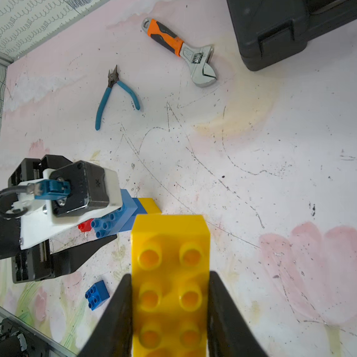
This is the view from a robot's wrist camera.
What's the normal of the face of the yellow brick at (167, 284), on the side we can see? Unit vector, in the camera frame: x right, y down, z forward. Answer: x=0.08, y=0.08, z=-0.99
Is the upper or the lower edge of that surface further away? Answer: lower
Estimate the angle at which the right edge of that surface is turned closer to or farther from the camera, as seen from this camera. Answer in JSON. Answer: {"direction": "farther", "degrees": 2}
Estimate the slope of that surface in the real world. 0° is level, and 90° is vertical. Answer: 34 deg
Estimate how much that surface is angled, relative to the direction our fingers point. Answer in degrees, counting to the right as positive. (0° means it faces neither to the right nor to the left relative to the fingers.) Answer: 2
